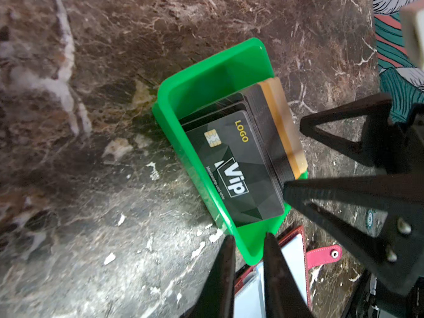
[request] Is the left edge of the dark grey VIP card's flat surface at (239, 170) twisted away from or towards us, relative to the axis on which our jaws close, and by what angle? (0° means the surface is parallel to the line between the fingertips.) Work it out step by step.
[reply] Normal (right, down, forward): (-0.18, 0.44, -0.88)
Line between the fingertips: (0.99, 0.01, -0.16)
Result: 2° away from us
